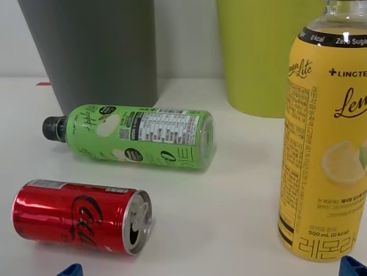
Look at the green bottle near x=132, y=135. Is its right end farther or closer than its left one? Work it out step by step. Ends: right x=214, y=141; left x=42, y=128
Axis, left to right (right, down, forward): x=0.94, y=0.07, z=-0.34
Result: closer
